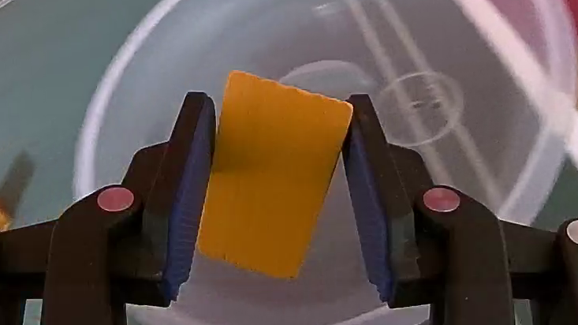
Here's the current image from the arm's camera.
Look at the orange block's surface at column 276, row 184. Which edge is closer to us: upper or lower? the upper edge
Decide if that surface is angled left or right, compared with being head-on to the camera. left
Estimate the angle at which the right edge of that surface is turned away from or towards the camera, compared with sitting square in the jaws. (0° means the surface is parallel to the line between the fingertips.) 8 degrees towards the camera
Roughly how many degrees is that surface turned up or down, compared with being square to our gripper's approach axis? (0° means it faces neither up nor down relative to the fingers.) 12 degrees up
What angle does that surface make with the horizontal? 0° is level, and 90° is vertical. 54 degrees
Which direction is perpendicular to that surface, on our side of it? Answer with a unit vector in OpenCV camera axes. x=-0.12, y=0.41, z=-0.90
